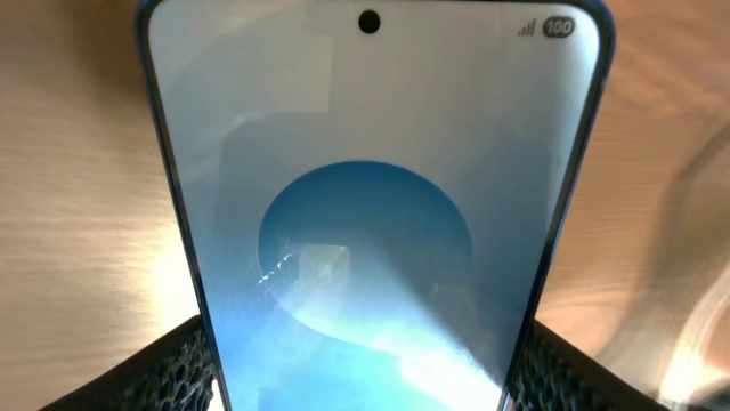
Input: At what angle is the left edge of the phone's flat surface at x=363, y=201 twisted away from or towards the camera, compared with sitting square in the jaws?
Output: 1° away.
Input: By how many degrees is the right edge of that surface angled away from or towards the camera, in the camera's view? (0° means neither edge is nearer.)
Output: 2° towards.
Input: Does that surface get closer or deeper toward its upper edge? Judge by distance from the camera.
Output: Closer.
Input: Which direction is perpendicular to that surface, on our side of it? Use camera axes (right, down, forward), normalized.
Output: (-0.03, 0.41, -0.91)
